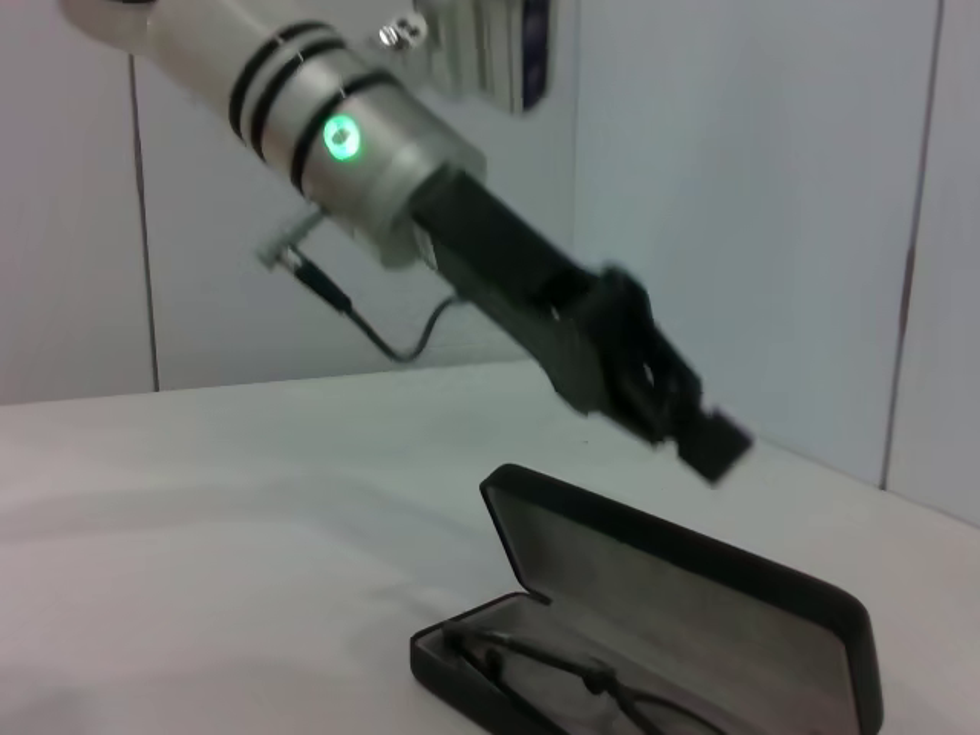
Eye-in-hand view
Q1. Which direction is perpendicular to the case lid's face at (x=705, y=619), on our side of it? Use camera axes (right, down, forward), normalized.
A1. x=-0.70, y=0.47, z=-0.53

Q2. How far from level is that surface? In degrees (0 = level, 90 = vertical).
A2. 69 deg

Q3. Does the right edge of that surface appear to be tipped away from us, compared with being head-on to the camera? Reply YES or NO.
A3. NO

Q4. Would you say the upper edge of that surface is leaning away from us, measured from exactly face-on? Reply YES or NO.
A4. NO

